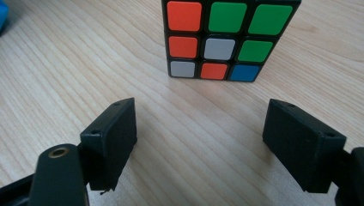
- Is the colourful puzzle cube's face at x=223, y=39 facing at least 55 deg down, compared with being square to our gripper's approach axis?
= No.
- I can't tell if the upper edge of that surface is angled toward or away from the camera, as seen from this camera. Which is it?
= Toward.
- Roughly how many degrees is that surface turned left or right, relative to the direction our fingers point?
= 6 deg left.
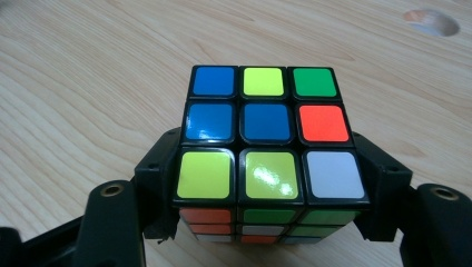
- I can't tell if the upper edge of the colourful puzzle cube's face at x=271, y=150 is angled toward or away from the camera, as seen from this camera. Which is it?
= Away.
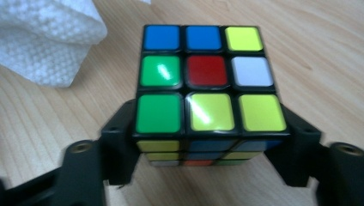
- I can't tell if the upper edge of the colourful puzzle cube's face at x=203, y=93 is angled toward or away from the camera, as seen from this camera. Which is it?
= Away.
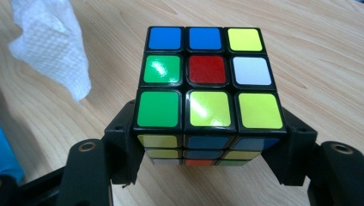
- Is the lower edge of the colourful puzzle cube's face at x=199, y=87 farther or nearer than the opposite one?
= Nearer.
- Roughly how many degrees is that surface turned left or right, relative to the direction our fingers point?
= 0 deg.
